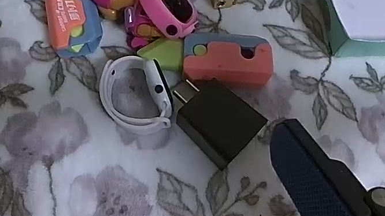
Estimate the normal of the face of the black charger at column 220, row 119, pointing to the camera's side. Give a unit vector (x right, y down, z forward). x=0.10, y=-0.38, z=-0.92
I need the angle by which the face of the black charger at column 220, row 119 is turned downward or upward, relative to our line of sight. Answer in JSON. {"direction": "up", "degrees": 21}
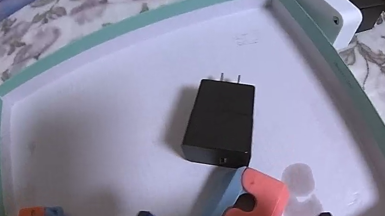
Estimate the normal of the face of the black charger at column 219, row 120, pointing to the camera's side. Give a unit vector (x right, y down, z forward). x=-0.10, y=-0.54, z=-0.83
